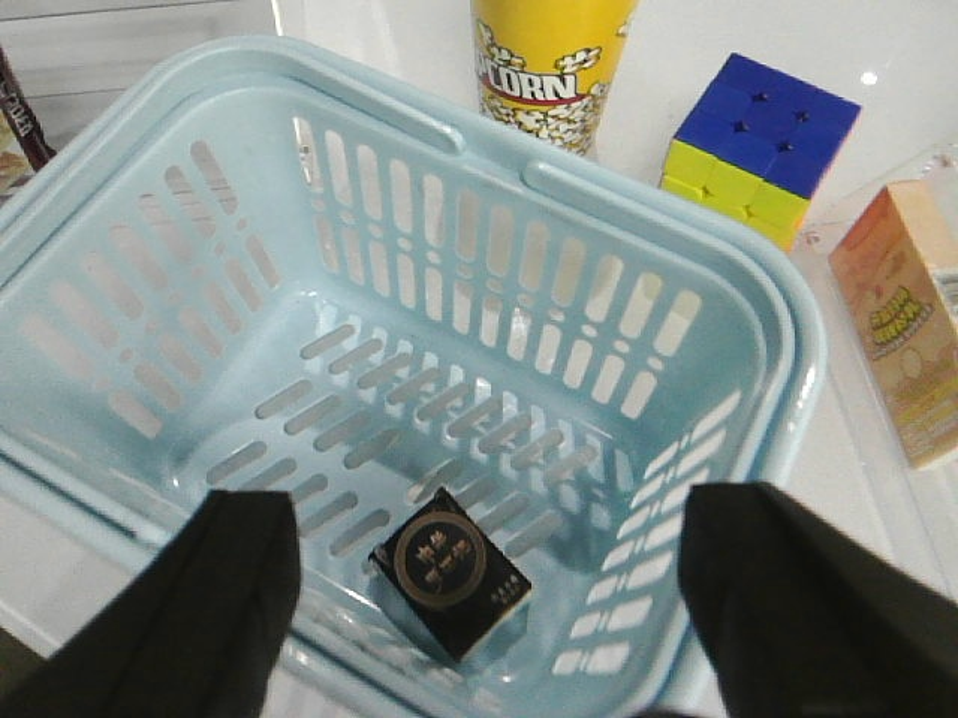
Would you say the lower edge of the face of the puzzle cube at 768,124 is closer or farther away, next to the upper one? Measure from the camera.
closer
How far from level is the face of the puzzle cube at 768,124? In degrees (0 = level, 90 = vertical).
2 degrees
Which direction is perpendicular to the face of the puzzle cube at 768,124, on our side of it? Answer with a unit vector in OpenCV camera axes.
(0.02, -0.41, -0.91)
